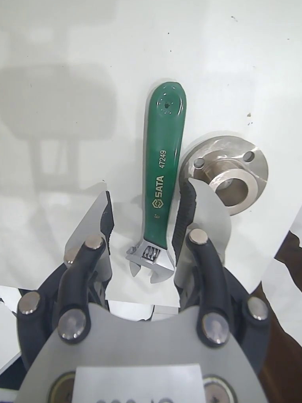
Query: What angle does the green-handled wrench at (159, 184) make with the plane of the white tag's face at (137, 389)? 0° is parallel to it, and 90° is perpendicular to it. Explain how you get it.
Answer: Ends: upper (168, 81); lower (149, 282)
Axis, lower to upper (right, down, forward): [0.07, -0.87, -0.49]
Other normal: [0.01, -0.84, -0.54]
Result: 85 deg.
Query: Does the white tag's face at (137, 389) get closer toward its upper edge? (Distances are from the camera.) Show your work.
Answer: Normal (right, down, forward): [0.01, -0.84, -0.54]
Result: No.
